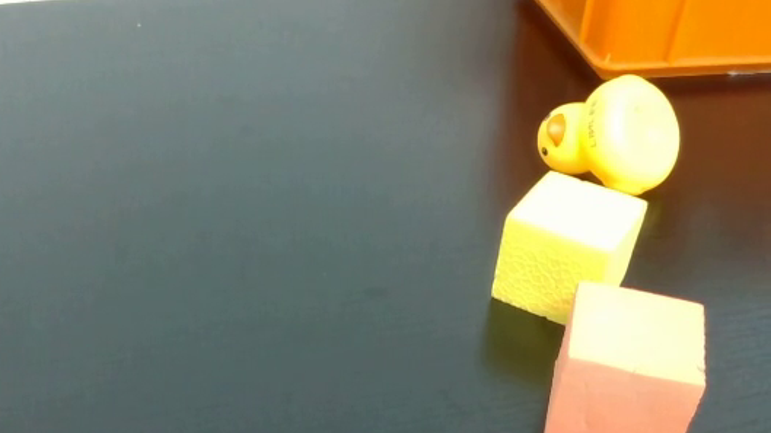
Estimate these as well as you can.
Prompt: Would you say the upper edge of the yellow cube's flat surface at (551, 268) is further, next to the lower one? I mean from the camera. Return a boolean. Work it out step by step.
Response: Normal (right, down, forward): [-0.52, 0.43, -0.74]
Result: false

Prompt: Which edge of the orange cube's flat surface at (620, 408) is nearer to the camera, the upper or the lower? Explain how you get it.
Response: Normal (right, down, forward): [-0.29, 0.46, -0.84]
Result: the upper edge

